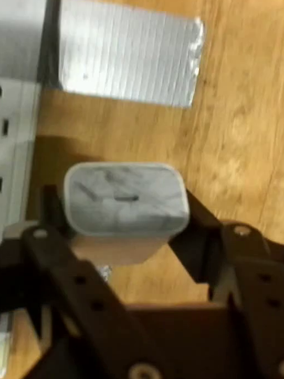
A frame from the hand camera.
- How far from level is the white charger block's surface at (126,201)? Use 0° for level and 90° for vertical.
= 31°.
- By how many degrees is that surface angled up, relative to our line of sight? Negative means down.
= 15
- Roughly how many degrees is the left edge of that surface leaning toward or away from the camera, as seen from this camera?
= Toward by 10°.
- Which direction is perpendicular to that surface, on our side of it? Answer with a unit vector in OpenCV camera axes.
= (0.20, -0.28, -0.94)
